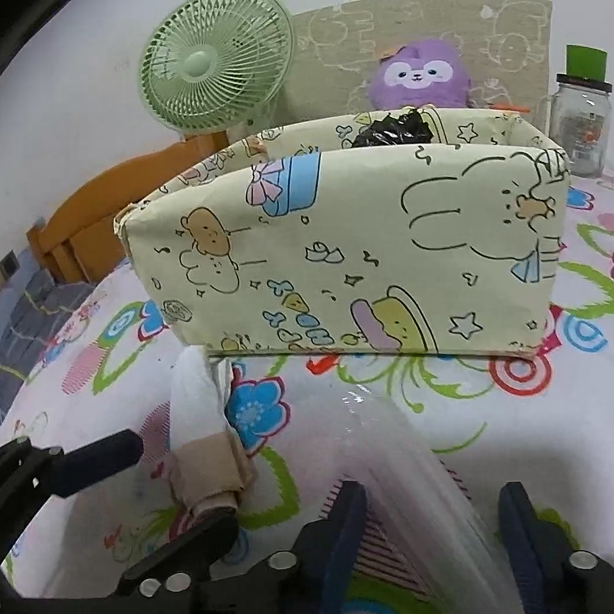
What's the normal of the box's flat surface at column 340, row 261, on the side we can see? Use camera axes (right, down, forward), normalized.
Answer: (-0.29, 0.64, -0.71)
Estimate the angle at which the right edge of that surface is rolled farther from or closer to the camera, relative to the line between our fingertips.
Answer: 4° closer
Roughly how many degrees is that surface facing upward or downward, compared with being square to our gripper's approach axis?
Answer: 40° down
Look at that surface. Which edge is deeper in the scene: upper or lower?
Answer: lower
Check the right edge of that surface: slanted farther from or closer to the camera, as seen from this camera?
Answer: closer
